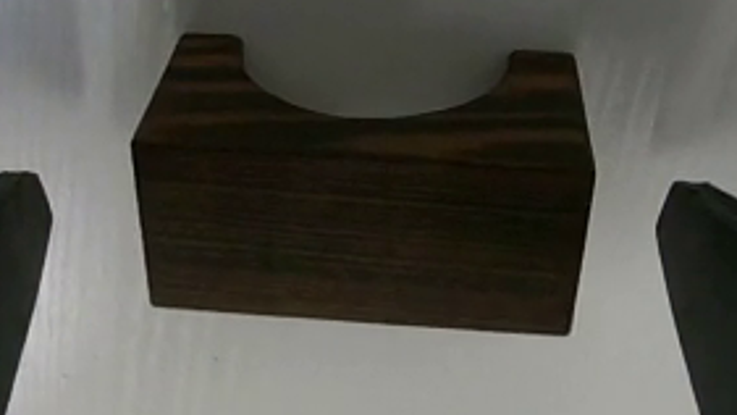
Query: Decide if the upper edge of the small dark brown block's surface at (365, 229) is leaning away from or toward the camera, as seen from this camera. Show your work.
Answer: Normal (right, down, forward): [-0.07, 0.60, -0.79]
Result: Toward.
